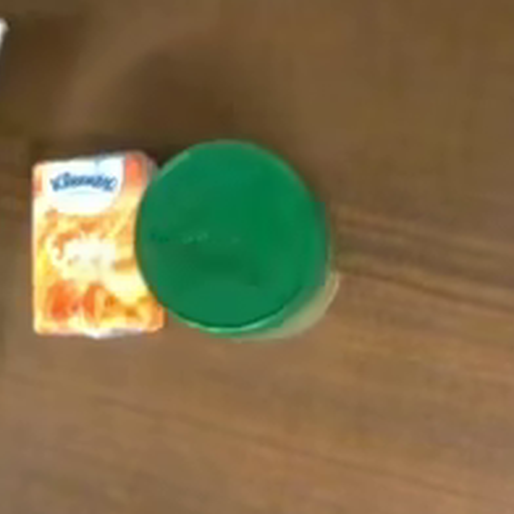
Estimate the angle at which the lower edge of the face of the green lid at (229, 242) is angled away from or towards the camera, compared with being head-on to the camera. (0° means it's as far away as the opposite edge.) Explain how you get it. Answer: Normal (right, down, forward): x=-0.19, y=-0.10, z=-0.98
Result: 7° towards the camera
